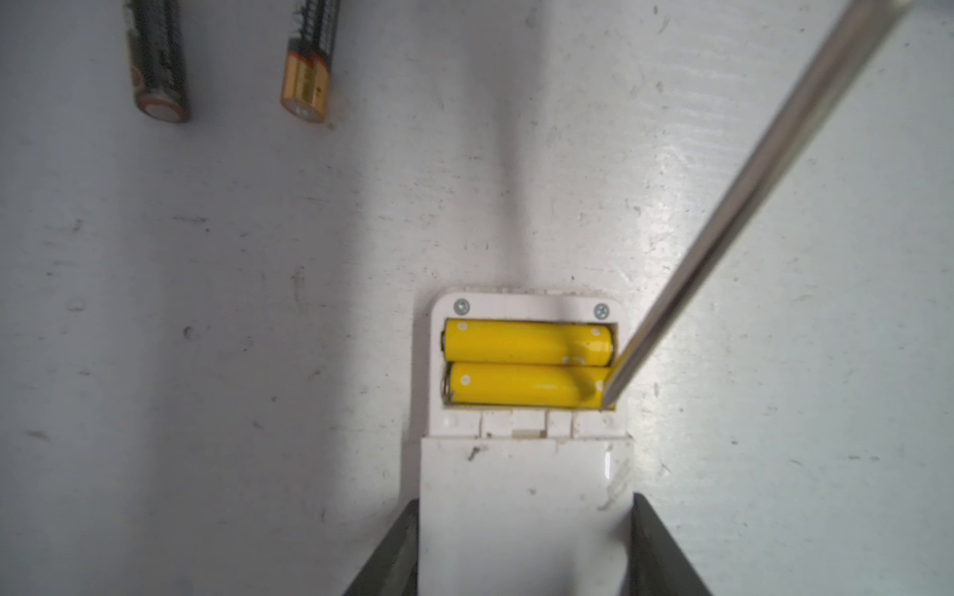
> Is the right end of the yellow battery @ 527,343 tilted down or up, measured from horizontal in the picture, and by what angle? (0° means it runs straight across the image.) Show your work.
Ends: right 612,347; left 444,340
Result: 2° down
